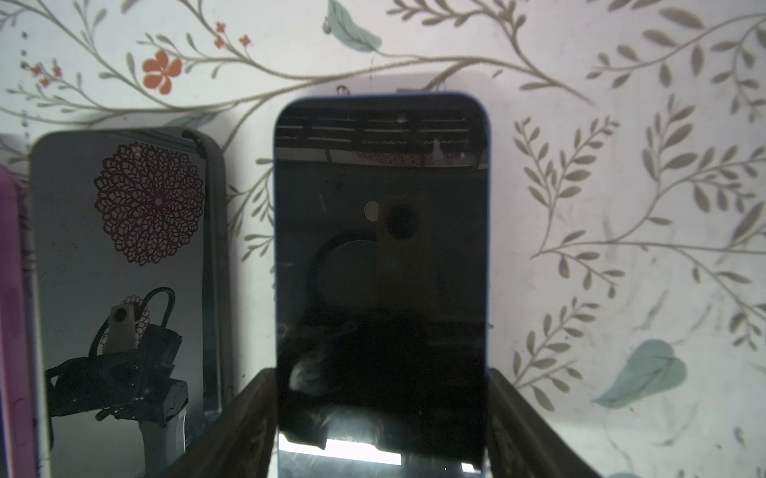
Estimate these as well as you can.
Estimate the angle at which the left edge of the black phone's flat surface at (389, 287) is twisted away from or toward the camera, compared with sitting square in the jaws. 6° away
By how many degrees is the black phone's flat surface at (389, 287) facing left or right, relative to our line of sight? 3° left
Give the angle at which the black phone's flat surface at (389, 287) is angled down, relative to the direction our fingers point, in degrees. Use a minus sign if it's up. -26
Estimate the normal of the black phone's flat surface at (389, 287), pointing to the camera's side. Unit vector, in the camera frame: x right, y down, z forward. x=-0.08, y=0.05, z=-1.00
